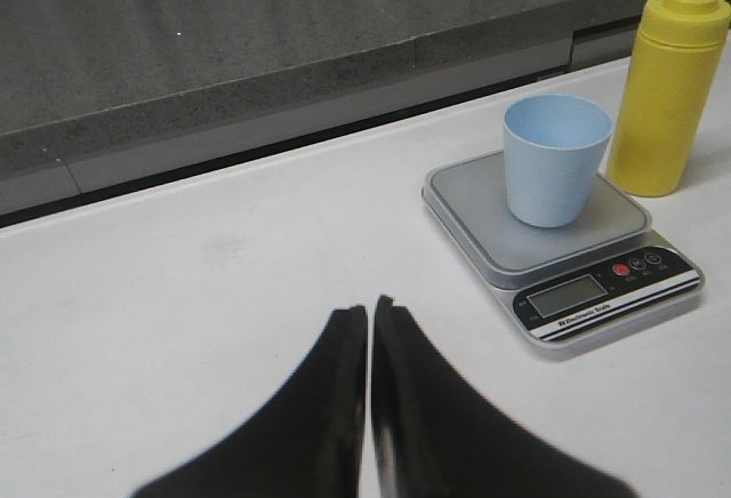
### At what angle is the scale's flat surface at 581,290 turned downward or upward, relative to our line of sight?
37° up

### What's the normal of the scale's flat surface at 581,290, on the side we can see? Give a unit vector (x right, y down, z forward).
[-0.05, -0.64, -0.77]

